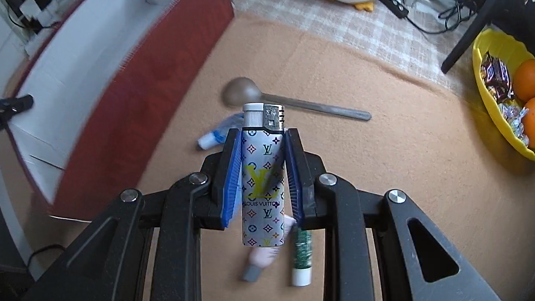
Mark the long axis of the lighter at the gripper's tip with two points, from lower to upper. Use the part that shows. (263, 246) and (262, 102)
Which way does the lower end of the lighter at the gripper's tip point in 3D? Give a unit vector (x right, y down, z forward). x=0.01, y=1.00, z=0.03
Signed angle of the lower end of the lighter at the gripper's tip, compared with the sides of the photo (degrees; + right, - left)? 1
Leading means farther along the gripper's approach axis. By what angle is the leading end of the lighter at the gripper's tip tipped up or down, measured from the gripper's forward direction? up by 58°
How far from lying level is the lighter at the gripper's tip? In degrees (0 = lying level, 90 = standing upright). 15°
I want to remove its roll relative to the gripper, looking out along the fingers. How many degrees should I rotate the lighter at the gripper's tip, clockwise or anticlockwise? turn it clockwise by 1°
